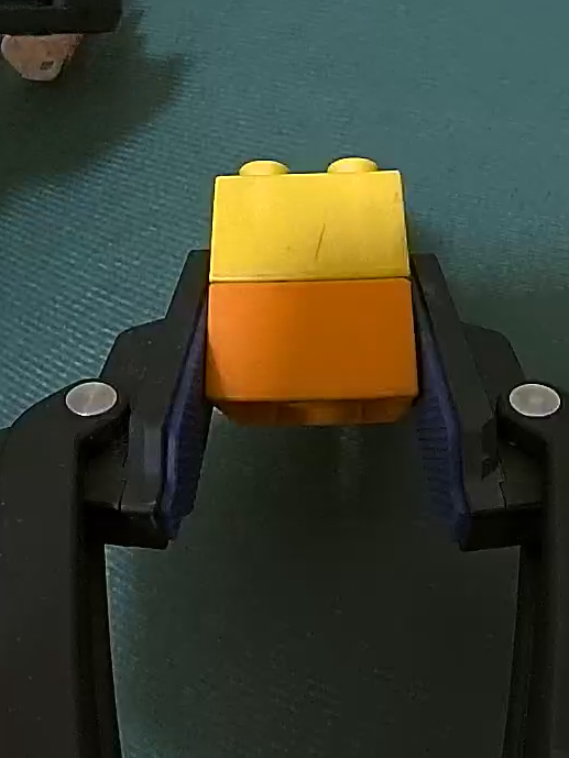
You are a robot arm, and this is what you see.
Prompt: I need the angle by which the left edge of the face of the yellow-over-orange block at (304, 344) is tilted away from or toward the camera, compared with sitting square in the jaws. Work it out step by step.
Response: Normal (right, down, forward): x=-0.08, y=-0.14, z=-0.99
Line between the fingertips: x=1.00, y=0.01, z=-0.03
Result: 3 degrees away.

